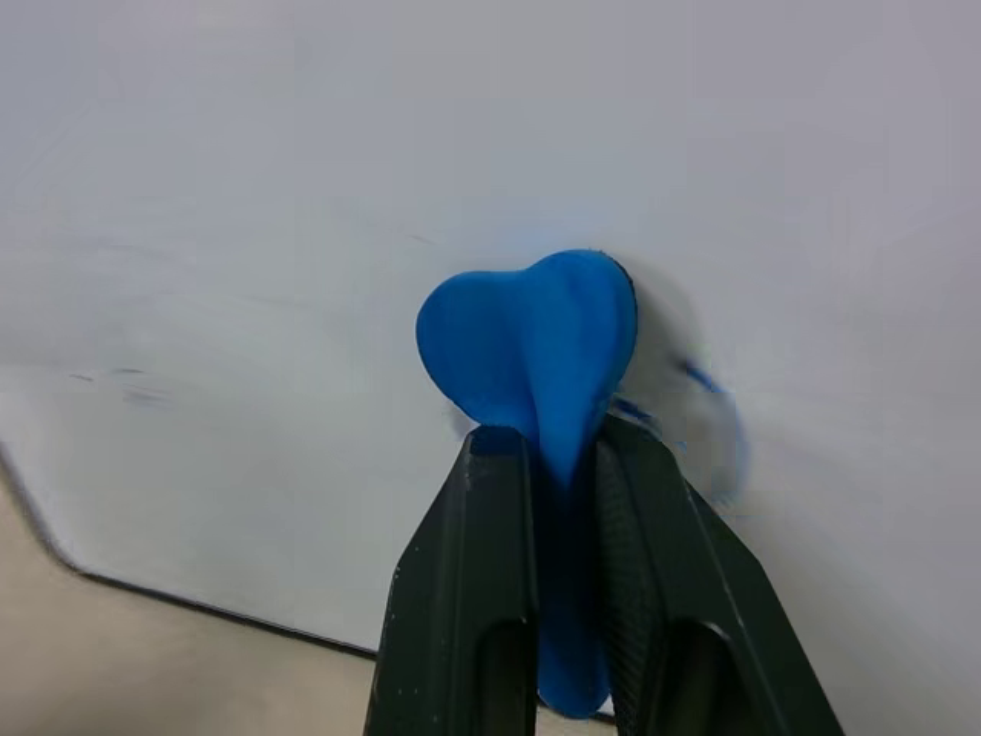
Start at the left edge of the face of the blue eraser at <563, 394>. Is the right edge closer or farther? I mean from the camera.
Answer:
closer
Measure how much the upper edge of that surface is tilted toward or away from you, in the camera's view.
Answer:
toward by 4 degrees
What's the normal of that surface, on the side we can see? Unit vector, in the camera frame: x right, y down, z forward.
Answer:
[-0.48, 0.03, -0.88]
